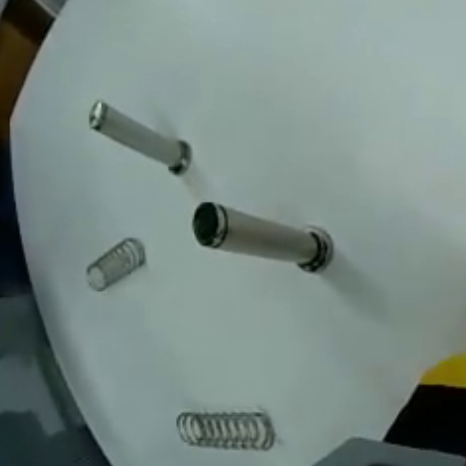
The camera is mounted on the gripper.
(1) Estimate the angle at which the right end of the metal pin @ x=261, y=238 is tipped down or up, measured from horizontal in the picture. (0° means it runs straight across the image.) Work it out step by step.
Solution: Ends: right x=331, y=252; left x=193, y=221
Result: 13 degrees down
